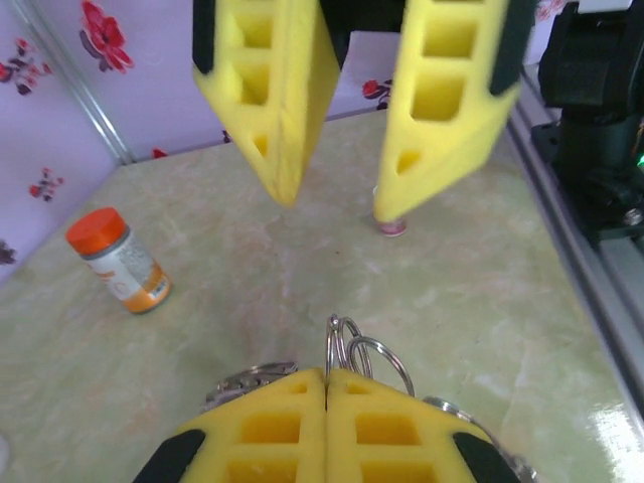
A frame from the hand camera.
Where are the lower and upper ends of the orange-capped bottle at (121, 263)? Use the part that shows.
(156, 306) and (83, 217)
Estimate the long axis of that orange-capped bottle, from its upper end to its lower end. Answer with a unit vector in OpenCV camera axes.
(0.30, 0.76, 0.58)
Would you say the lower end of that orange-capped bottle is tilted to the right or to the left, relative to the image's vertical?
To the right.
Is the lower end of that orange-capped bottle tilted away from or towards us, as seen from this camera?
Away from us.
